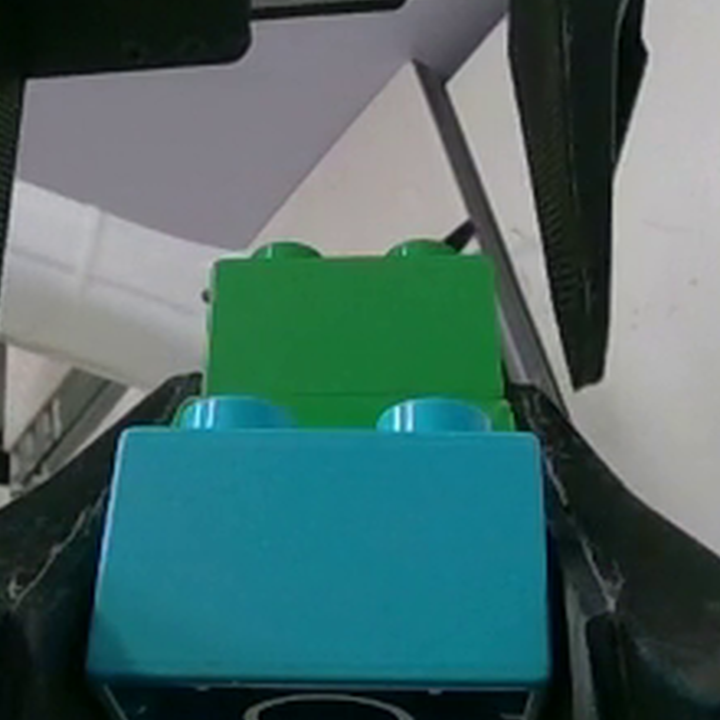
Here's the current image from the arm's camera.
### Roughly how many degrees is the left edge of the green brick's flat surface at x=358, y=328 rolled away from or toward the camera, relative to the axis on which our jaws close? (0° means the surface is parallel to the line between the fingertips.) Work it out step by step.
Normal (right, down, forward): (-0.03, -0.59, -0.81)
Line between the fingertips: (1.00, 0.00, -0.04)
Result: 0 degrees

